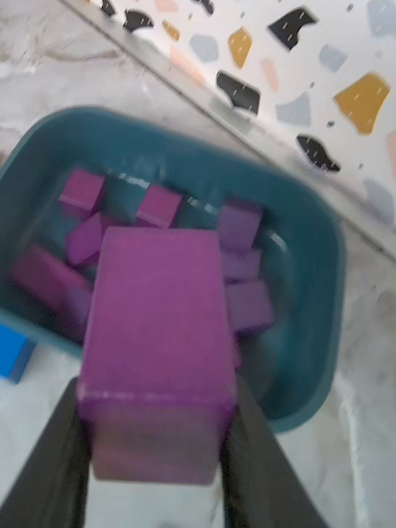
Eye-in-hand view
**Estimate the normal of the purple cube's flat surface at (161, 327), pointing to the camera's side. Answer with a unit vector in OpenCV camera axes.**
x=0.10, y=-0.61, z=-0.78

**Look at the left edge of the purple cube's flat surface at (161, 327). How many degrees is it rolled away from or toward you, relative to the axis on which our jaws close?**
toward by 2 deg

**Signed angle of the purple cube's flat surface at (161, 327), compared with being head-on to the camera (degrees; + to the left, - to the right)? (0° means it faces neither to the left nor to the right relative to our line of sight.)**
-3

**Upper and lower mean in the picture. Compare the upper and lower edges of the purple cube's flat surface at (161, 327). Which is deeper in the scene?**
upper

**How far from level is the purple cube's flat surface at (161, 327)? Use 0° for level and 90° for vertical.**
17 deg

